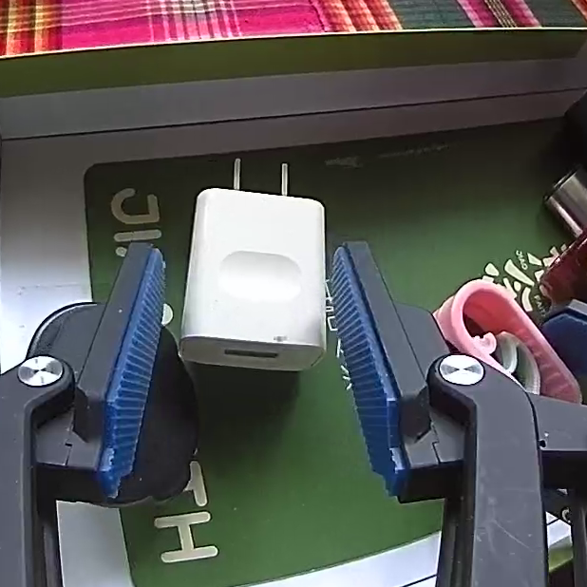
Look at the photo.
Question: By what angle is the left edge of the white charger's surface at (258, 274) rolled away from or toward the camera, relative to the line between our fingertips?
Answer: 6 degrees toward the camera

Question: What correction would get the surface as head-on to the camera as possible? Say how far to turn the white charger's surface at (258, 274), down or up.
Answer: Turn it 23 degrees down

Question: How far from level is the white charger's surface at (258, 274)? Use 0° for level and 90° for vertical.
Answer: 0 degrees

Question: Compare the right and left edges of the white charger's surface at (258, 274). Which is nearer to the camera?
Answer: The left edge

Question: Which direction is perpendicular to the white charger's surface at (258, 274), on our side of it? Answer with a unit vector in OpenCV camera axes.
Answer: [0.19, -0.36, -0.91]

